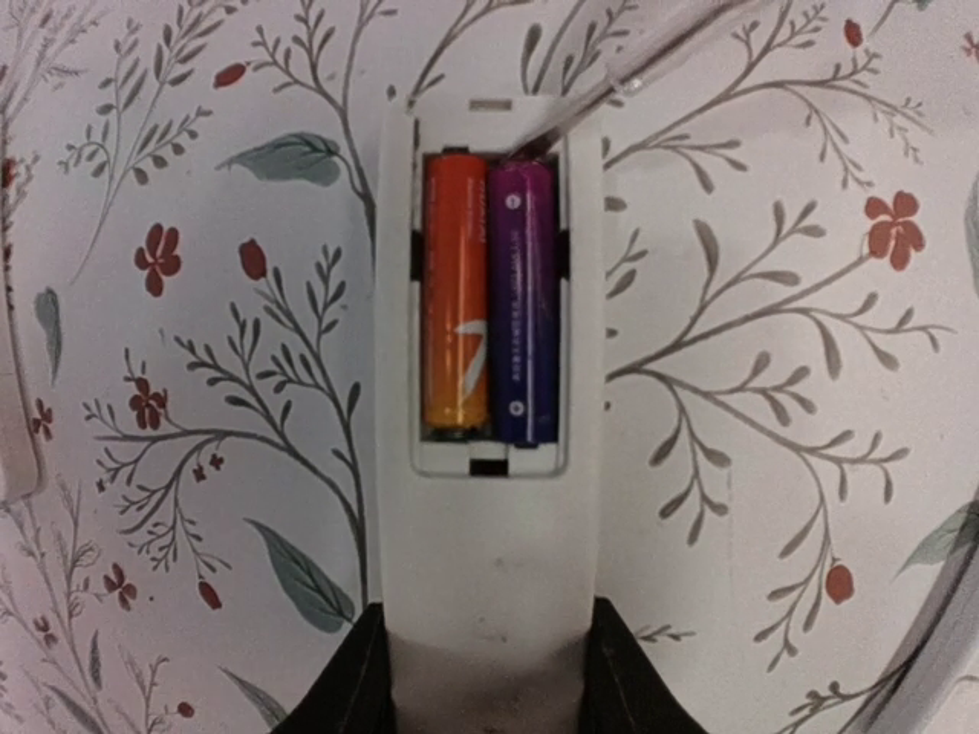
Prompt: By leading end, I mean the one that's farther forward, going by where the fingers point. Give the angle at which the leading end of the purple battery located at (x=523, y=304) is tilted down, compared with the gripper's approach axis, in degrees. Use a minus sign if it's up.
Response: -67

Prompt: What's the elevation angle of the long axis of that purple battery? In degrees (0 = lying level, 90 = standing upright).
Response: 0°

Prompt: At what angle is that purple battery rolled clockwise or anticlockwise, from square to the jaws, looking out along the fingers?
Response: 0°

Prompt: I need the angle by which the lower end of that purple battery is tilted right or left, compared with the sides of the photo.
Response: right by 1°

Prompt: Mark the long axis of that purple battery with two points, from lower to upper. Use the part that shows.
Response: (x=524, y=445) and (x=521, y=162)

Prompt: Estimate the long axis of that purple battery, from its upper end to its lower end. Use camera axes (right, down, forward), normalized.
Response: [0.01, 1.00, 0.05]

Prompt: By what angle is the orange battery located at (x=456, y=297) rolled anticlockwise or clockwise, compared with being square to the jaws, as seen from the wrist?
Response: 0°

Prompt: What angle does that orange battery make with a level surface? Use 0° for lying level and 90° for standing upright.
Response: 0°

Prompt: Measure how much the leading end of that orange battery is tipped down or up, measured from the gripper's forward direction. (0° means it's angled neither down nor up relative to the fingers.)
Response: up by 67°

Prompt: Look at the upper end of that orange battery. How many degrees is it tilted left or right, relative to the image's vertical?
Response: 0°

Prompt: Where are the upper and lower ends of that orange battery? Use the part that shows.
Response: (x=457, y=155) and (x=456, y=439)

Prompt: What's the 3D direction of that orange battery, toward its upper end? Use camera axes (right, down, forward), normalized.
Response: [0.00, -1.00, -0.05]

